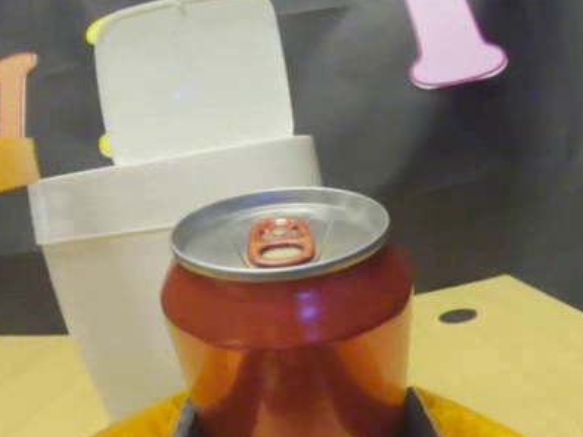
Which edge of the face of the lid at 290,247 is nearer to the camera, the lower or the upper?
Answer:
lower
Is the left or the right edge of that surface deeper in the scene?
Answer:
left
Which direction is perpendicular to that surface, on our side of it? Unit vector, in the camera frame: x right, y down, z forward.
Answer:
[-0.09, -0.89, -0.44]
